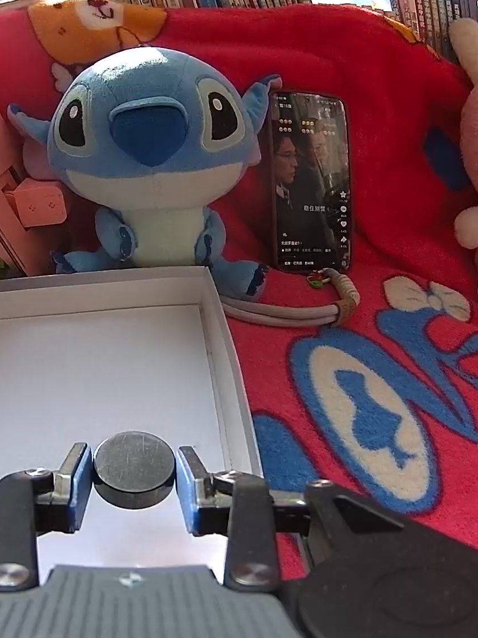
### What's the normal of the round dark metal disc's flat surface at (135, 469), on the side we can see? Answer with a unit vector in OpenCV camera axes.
(0.07, -0.83, -0.56)

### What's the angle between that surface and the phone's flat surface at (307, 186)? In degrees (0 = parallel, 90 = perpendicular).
71 deg

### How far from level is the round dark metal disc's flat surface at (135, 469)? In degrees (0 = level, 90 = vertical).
4 deg

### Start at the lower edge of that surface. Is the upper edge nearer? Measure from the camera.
Nope

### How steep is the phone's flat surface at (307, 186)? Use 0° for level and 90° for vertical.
67 deg

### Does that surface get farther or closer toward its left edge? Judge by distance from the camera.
Closer

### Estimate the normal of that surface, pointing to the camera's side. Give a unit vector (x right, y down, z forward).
(0.18, 0.26, -0.95)

